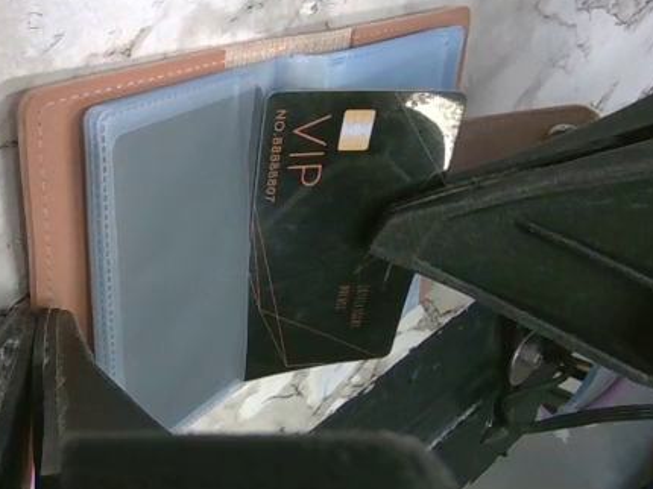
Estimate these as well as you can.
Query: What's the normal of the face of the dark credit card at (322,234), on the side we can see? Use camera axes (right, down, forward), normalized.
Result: (0.51, 0.42, -0.75)
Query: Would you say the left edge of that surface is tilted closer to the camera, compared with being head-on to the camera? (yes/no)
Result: yes
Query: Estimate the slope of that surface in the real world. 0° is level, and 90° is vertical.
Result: 21 degrees
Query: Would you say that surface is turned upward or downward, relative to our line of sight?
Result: downward
